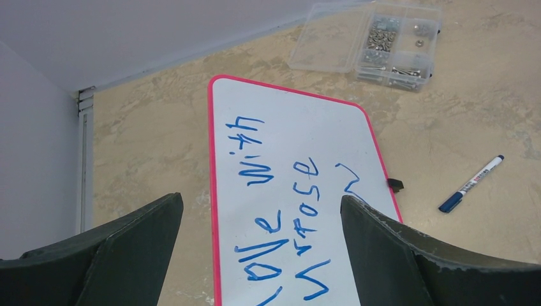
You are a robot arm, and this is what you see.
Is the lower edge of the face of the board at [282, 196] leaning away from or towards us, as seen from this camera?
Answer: Towards
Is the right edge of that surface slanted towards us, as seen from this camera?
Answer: No
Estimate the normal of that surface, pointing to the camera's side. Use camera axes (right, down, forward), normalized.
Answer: (0.43, -0.45, -0.79)
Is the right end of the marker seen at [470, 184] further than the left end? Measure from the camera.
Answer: Yes
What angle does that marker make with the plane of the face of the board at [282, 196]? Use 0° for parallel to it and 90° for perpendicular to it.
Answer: 27°
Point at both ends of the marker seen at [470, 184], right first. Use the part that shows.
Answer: [502, 155] and [441, 211]
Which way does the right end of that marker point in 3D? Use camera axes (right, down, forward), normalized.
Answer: (0.79, -0.58, 0.19)
